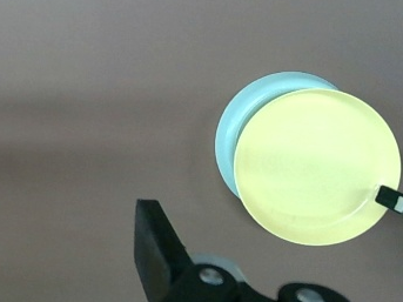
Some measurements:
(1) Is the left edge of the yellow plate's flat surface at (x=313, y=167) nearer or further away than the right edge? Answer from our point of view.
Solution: nearer
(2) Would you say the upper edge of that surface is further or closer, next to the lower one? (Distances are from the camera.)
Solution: closer
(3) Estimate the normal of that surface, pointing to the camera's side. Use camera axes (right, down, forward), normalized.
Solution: (0.30, 0.27, -0.92)
